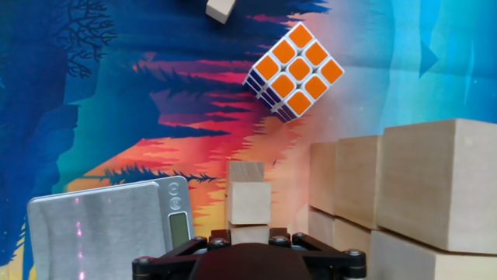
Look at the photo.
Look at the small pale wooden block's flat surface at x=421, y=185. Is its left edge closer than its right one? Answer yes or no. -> No
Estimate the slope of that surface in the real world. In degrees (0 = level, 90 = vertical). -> 89 degrees
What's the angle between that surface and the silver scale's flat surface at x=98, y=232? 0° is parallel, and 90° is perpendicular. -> 89 degrees
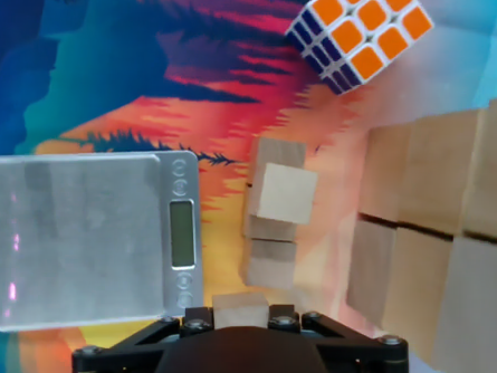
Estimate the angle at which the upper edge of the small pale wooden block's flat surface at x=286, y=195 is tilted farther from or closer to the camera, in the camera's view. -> 3 degrees closer
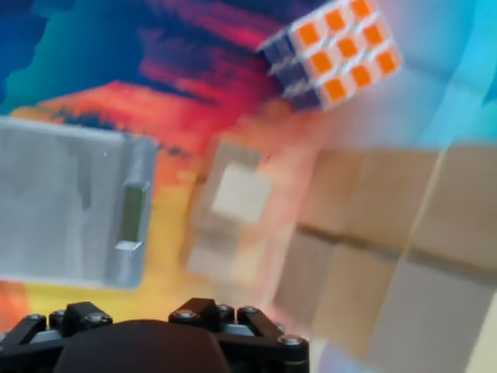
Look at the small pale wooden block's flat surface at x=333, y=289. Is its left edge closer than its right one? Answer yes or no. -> No
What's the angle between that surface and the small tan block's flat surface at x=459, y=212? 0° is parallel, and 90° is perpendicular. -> 3 degrees
